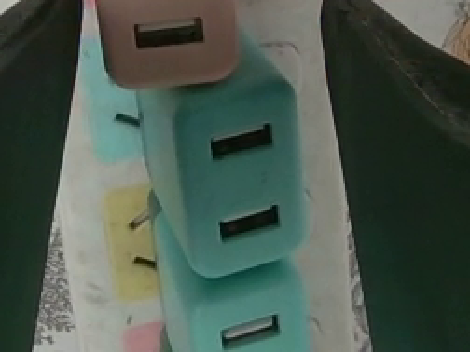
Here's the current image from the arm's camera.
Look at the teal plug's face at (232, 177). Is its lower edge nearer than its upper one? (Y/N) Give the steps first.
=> Normal (right, down, forward): [0.27, 0.48, -0.83]
Result: N
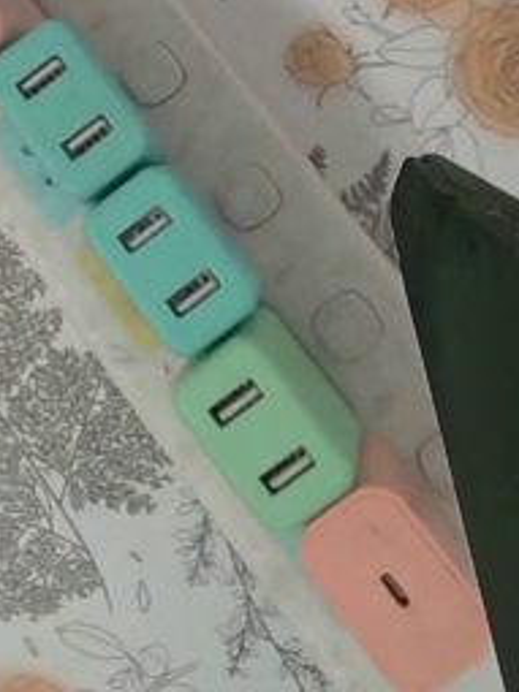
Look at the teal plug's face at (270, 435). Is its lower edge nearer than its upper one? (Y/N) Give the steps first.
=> Normal (right, down, forward): [-0.03, 0.15, -0.99]
Result: N
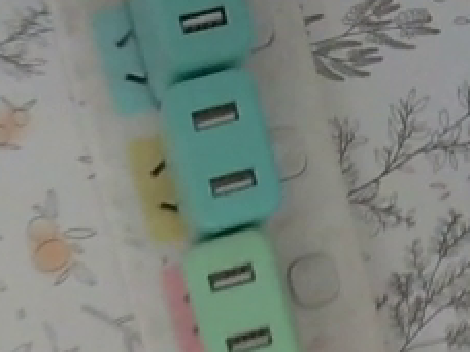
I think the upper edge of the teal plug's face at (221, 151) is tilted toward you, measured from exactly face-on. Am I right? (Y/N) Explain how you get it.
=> Normal (right, down, forward): [0.07, -0.16, -0.98]
Result: N
